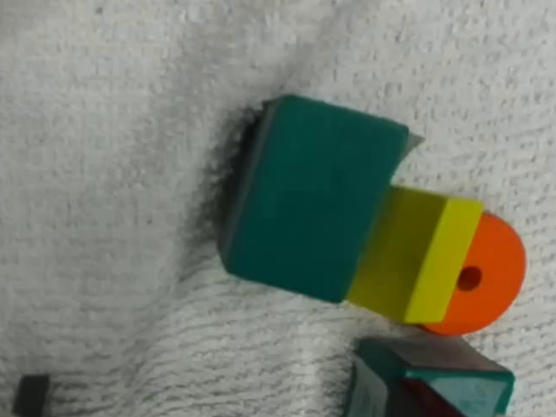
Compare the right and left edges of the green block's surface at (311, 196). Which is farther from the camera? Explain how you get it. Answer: Normal (right, down, forward): (0.17, 0.14, -0.97)
Result: Right.
